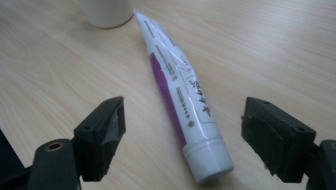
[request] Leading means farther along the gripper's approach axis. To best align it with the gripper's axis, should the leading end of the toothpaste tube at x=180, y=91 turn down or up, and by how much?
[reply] Turn it down by 37 deg.
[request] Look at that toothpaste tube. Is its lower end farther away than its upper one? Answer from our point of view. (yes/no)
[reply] No.
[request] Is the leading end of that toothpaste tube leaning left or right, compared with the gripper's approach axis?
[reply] Left.
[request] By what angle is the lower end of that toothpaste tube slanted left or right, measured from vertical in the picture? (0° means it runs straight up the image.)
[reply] Right by 25 deg.
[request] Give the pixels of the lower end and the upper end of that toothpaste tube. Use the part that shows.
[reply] x=220, y=176 and x=141, y=7
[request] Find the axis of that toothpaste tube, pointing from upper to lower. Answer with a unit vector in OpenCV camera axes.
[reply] (0.32, 0.78, -0.54)
